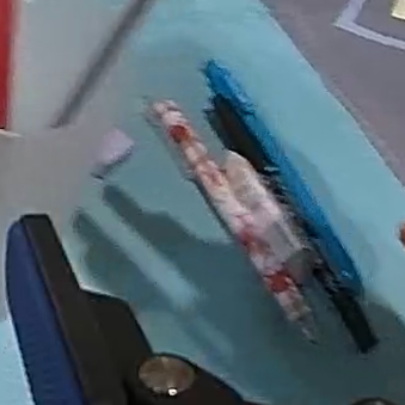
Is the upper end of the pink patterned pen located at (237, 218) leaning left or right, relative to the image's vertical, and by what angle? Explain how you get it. Ends: upper (153, 100); lower (316, 339)
Result: 34° left
